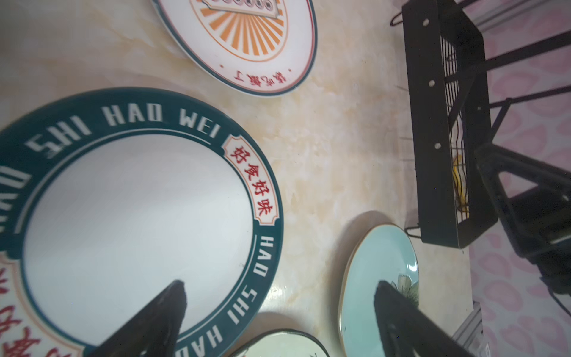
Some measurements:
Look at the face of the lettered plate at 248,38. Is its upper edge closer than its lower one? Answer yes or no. No
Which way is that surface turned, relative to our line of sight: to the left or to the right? Right
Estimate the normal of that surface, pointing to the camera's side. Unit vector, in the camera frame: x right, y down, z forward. [0.56, -0.07, -0.83]
